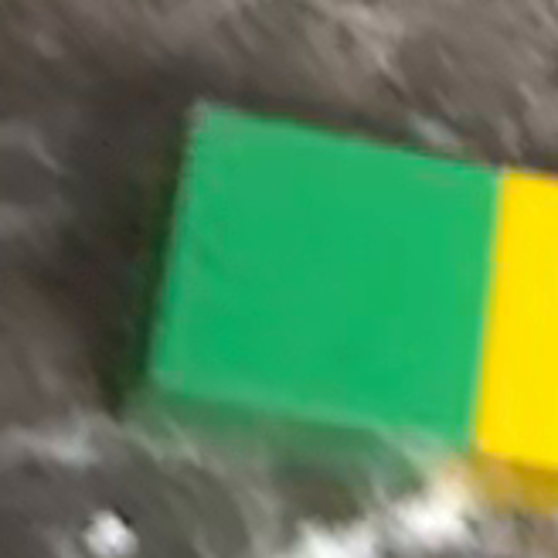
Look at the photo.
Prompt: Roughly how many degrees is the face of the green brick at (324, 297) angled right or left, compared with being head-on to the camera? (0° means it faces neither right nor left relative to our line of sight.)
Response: right by 11°

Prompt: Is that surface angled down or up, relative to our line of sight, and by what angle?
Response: up by 11°

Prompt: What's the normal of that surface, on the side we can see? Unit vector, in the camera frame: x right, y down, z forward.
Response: x=0.16, y=-0.19, z=-0.97

